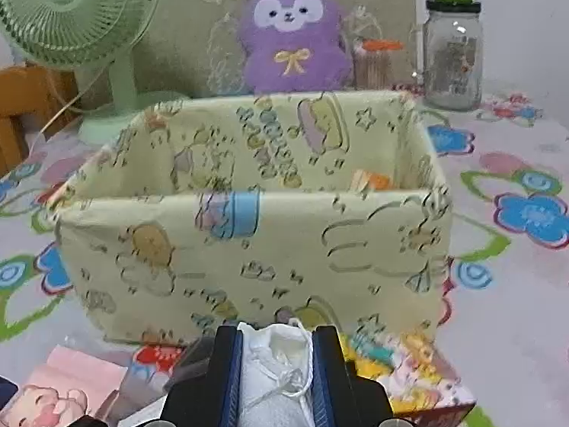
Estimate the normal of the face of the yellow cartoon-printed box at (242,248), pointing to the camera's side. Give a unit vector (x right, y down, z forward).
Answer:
(-0.09, 0.53, -0.84)
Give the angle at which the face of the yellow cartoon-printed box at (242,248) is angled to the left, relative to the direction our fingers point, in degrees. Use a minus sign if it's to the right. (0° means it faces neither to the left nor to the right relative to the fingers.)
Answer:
7
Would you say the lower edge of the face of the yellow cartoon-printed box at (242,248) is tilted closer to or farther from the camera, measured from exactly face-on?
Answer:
Farther from the camera
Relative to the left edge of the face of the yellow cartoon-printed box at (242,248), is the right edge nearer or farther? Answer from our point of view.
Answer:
Nearer
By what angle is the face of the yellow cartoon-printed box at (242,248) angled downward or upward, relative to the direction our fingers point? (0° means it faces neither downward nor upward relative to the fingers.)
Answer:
19° downward
